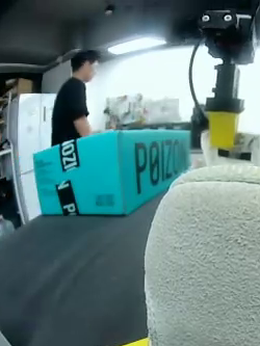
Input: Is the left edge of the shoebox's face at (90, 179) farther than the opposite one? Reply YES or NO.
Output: YES
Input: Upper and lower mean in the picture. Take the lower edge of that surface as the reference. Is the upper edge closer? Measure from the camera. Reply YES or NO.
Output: YES
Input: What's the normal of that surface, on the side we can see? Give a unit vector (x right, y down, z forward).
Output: x=-0.51, y=0.19, z=-0.84
